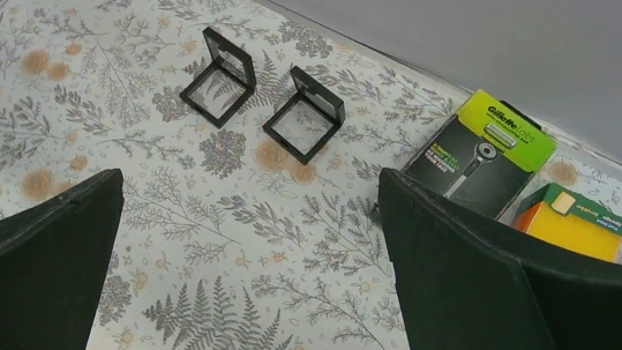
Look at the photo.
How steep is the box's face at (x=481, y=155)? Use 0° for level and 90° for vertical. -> 3 degrees
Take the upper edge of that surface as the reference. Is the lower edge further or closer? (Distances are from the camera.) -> closer
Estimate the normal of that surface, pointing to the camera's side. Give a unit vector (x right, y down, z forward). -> [-0.01, -0.29, -0.96]
